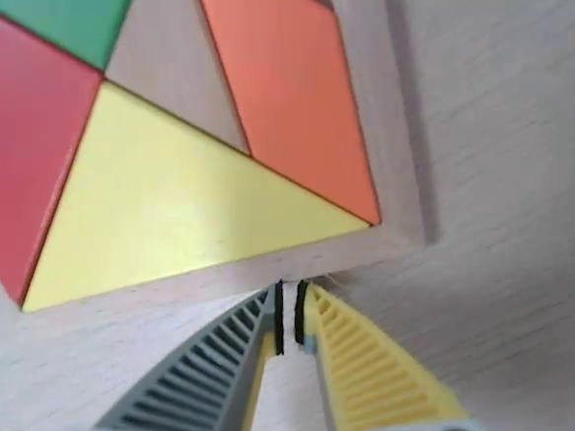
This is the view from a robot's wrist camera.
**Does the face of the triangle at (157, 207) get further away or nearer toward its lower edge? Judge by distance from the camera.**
further away

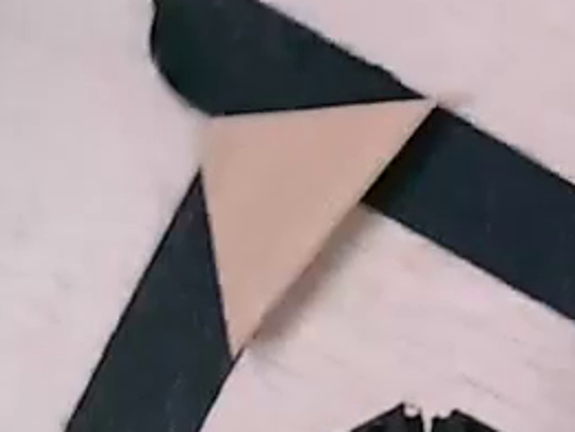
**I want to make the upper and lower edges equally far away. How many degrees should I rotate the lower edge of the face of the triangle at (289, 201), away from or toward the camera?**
turn it toward the camera by 4 deg

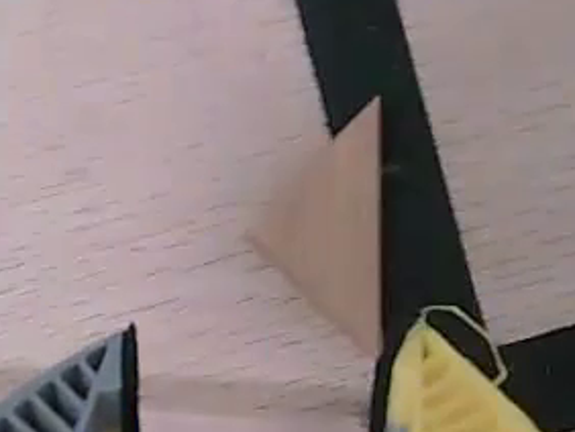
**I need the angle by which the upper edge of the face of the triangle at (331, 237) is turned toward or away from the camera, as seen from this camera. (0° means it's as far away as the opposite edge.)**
away from the camera by 1 deg

